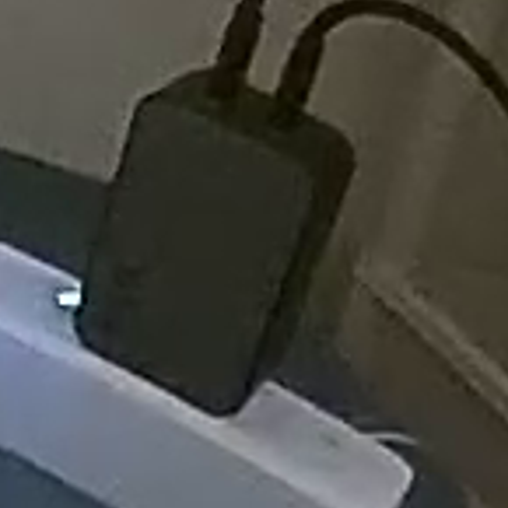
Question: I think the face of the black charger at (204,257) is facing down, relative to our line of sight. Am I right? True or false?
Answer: true

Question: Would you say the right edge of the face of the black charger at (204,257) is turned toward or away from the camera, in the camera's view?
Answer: toward

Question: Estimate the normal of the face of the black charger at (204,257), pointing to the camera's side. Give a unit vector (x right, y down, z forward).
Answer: [-0.25, 0.21, -0.95]

